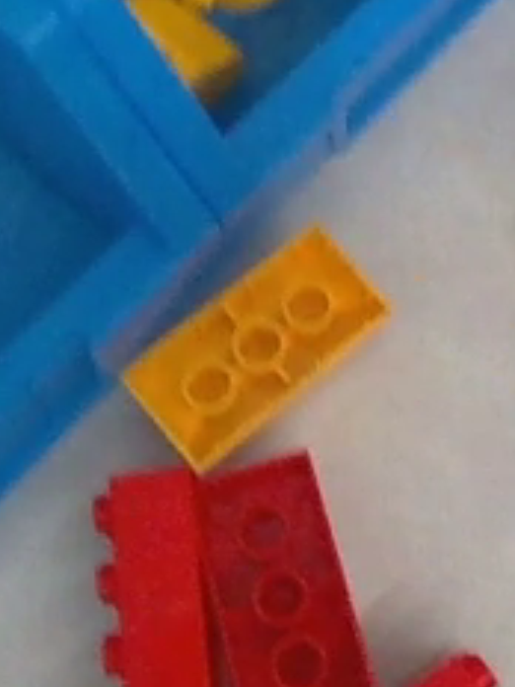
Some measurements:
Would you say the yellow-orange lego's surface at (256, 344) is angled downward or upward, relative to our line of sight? up
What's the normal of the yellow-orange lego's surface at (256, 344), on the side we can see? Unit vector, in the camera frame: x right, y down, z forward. (-0.02, -0.17, -0.99)
